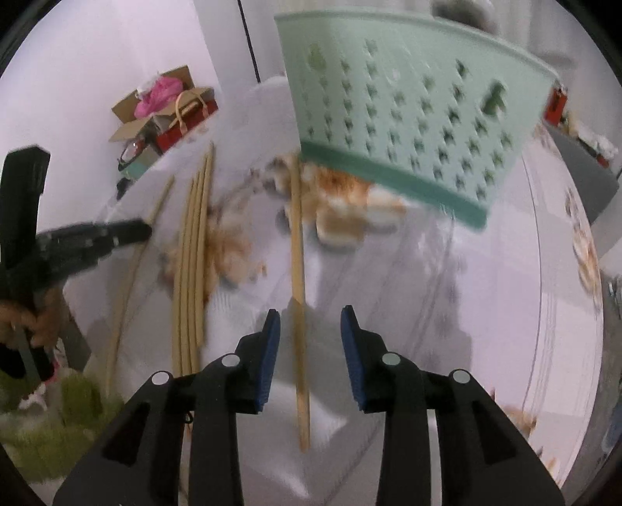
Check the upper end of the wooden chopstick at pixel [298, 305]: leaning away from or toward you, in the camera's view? Away.
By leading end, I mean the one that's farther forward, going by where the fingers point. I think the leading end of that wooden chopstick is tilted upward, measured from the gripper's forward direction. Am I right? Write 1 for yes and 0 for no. 1
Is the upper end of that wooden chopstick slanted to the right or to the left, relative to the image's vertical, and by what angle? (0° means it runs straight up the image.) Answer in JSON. {"direction": "left", "degrees": 2}
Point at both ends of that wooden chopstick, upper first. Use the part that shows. [295, 157] and [304, 451]
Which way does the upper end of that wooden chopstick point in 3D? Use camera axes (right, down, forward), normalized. x=-0.05, y=-0.86, z=0.51
